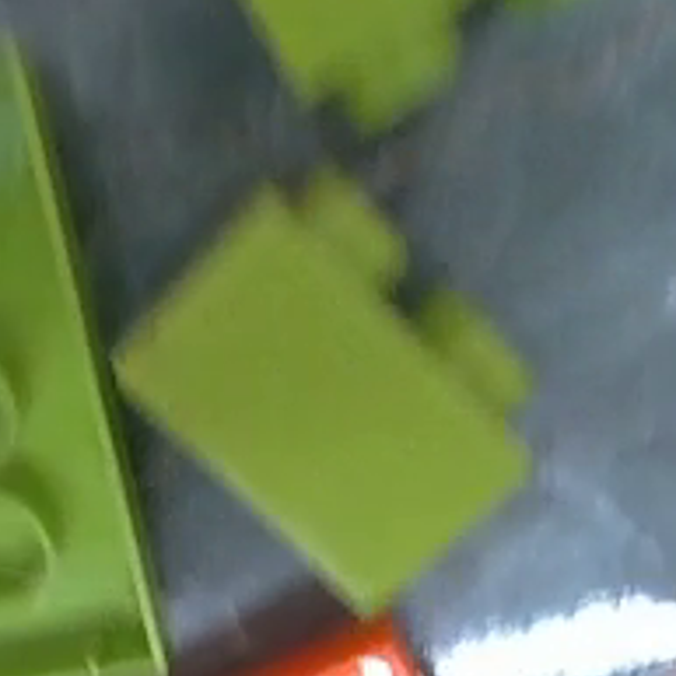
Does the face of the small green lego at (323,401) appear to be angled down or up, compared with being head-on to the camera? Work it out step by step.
Normal (right, down, forward): x=0.05, y=0.18, z=-0.98
Result: down
